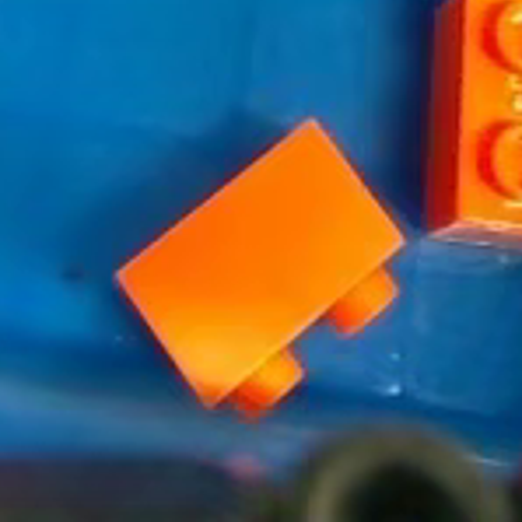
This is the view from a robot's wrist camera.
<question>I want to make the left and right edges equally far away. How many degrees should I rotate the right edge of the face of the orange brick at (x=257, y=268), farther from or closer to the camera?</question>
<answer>Turn it closer to the camera by 6 deg.</answer>
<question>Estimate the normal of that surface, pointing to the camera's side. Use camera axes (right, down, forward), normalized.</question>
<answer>(0.11, -0.08, -0.99)</answer>
